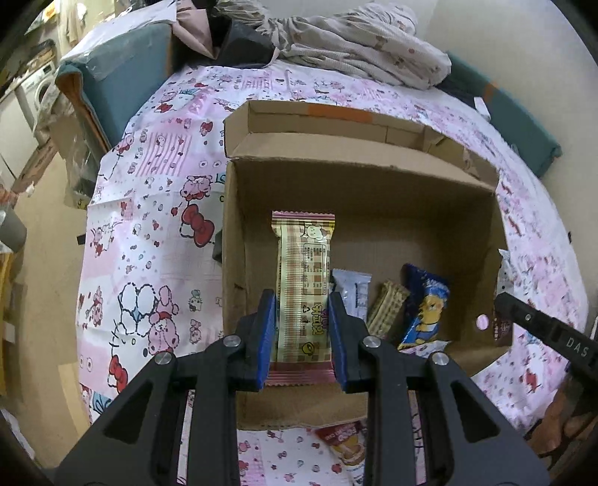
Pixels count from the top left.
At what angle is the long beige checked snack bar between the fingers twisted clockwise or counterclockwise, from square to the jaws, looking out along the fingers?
CW by 4 deg

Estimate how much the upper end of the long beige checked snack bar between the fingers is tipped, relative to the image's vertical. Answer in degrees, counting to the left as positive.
-3

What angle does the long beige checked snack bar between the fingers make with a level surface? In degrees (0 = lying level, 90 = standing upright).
9 deg

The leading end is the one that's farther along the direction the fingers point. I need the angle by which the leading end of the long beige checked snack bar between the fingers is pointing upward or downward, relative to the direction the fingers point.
Up by 54 deg

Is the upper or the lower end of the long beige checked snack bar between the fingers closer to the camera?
Lower

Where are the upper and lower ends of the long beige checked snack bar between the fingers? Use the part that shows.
(307,212) and (298,364)

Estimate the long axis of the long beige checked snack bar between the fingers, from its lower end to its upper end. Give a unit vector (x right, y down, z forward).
[0.06, -0.94, 0.35]

